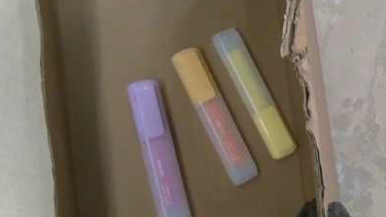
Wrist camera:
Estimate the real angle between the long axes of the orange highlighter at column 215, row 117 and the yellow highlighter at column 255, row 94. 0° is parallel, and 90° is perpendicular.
4 degrees
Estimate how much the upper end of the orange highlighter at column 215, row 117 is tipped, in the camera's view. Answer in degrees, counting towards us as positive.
-2
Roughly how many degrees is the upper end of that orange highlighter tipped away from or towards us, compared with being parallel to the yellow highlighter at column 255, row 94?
4 degrees towards us
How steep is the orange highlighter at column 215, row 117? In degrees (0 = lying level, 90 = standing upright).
0 degrees
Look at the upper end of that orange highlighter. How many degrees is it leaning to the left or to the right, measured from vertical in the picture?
26 degrees to the left
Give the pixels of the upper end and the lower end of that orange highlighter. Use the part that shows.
column 183, row 50 and column 246, row 181
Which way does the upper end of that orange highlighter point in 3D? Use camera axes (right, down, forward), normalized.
x=-0.42, y=-0.91, z=0.07
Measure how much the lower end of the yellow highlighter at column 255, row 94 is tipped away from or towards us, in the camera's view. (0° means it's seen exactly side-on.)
6 degrees towards us
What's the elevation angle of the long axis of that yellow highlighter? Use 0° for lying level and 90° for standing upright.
4 degrees
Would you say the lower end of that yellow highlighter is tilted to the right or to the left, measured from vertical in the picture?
to the right
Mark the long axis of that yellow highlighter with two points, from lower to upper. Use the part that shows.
column 287, row 155 and column 223, row 31
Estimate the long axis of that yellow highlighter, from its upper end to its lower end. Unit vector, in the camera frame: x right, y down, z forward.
x=0.44, y=0.89, z=-0.13
